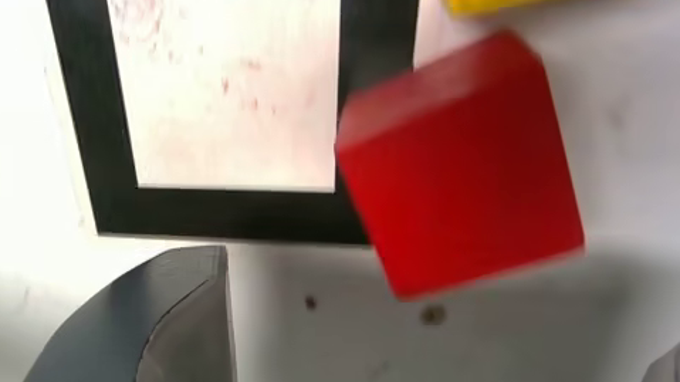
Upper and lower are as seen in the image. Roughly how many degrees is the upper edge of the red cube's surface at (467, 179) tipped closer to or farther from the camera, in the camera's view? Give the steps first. Normal (right, down, forward): x=-0.09, y=0.37, z=-0.92
Result: Closer to the camera by 21°.
